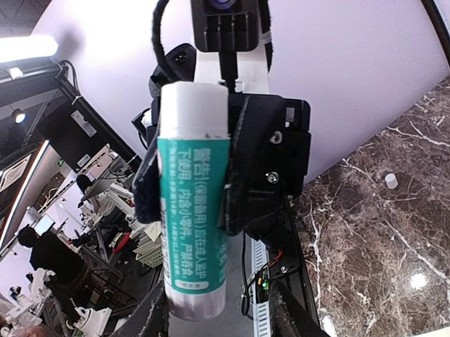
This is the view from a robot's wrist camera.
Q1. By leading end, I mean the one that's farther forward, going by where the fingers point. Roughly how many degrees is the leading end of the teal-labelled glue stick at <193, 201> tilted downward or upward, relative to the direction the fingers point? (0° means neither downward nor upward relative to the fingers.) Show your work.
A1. Ends: upper <194, 81>; lower <196, 321>
Axis, lower to upper (right, down, forward): x=0.03, y=-0.99, z=-0.17
Fingers: x=-0.02, y=-0.43, z=0.90
Result: 74 degrees upward

